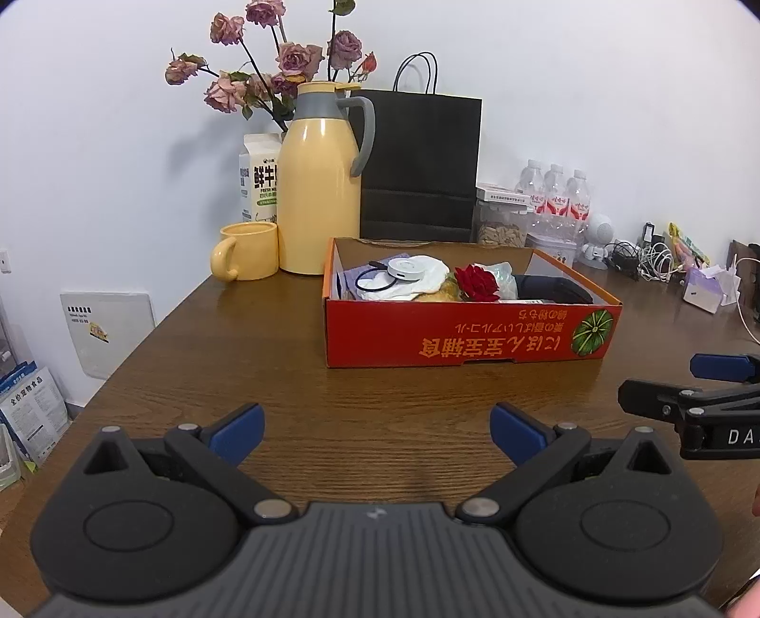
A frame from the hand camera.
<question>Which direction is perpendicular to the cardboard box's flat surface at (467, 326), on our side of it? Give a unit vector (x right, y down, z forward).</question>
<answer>(0.10, 0.47, -0.88)</answer>
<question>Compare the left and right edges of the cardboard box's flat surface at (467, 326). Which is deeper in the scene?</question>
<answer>The right edge.</answer>
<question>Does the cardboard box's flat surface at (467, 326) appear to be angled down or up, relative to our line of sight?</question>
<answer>Down.</answer>
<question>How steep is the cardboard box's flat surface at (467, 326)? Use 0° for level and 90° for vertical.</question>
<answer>87°.</answer>
